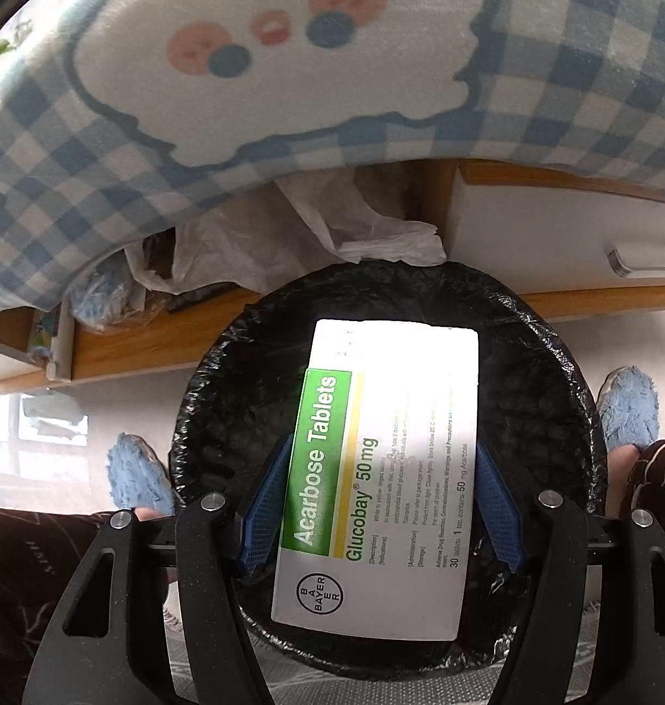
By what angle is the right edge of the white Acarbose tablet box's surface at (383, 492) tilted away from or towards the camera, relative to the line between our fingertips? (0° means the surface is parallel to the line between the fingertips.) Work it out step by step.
Normal (right, down, forward): (-0.12, -0.42, -0.90)
Line between the fingertips: (0.99, 0.01, -0.13)
Result: 0 degrees

